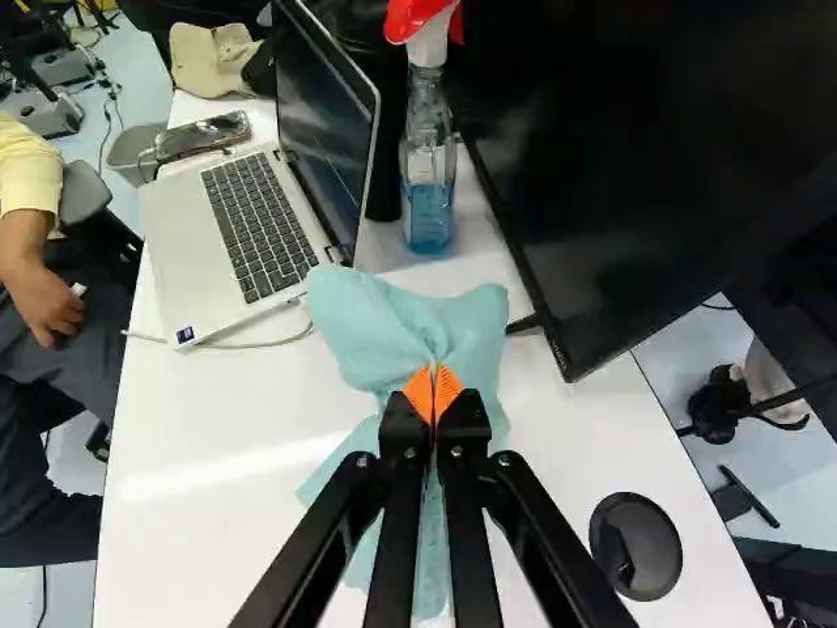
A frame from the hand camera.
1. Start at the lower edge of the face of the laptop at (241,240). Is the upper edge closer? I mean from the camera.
nope
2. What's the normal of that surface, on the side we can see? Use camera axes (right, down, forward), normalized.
(-0.03, -0.46, -0.89)
